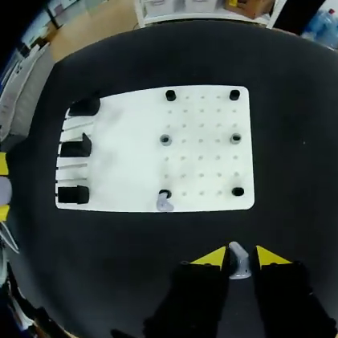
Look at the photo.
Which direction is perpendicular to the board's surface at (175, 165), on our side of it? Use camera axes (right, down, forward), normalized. [-0.22, -0.15, -0.96]
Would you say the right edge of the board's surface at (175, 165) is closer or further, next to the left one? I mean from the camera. Closer.
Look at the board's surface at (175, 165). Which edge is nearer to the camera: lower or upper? The lower edge.
